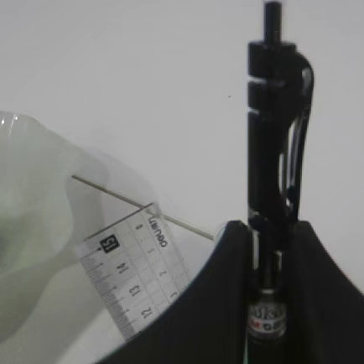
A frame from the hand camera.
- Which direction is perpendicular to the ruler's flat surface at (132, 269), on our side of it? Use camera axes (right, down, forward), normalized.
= x=0.42, y=0.15, z=-0.90
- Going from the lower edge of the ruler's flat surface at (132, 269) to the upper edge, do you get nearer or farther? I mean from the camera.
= nearer
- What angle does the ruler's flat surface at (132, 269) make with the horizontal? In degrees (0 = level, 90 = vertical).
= 62 degrees
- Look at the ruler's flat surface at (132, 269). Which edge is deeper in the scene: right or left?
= right
